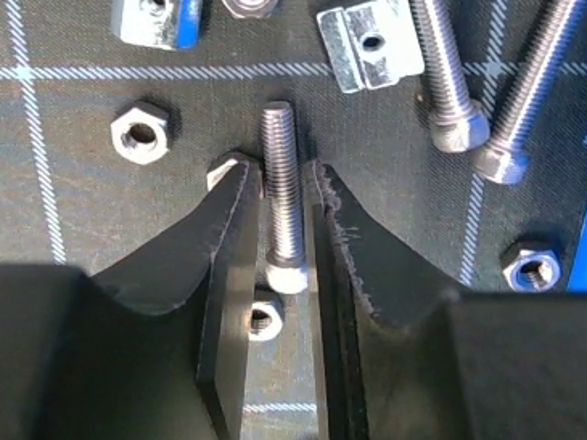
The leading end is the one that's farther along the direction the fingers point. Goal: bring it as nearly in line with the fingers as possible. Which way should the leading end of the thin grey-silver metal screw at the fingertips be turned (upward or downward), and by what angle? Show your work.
Ends: upper column 277, row 101; lower column 290, row 294
Axis, lower to upper (right, down, forward): [-0.05, -0.85, -0.53]
Fingers: [0.00, -0.87, 0.50]
Result: Turn it 62 degrees downward
